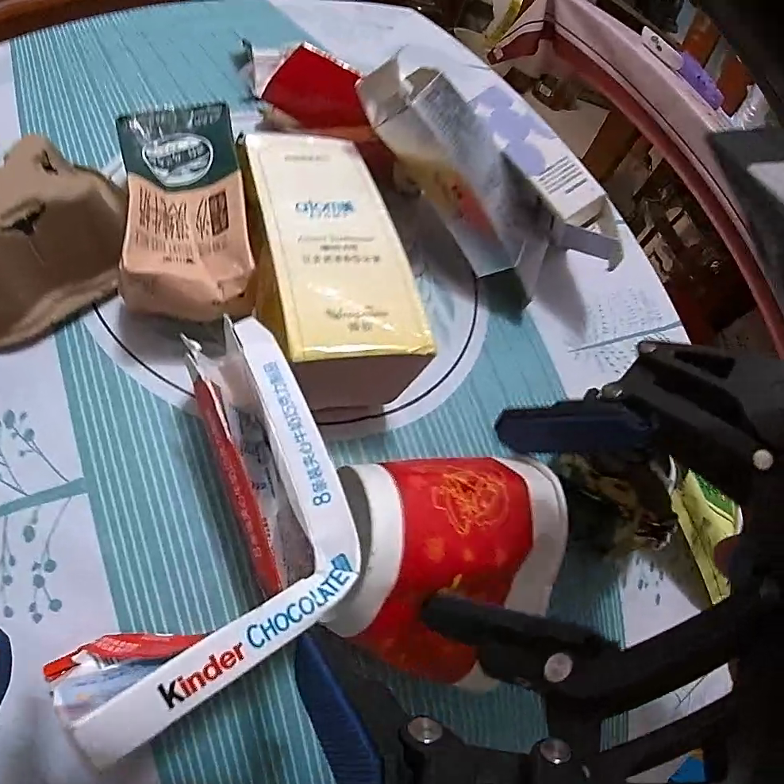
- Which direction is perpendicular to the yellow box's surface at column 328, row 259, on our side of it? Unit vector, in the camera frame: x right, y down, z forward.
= [0.32, -0.36, -0.87]
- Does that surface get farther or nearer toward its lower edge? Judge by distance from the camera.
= nearer
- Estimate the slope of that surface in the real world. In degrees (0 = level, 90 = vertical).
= 3 degrees
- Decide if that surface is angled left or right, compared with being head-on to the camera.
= right
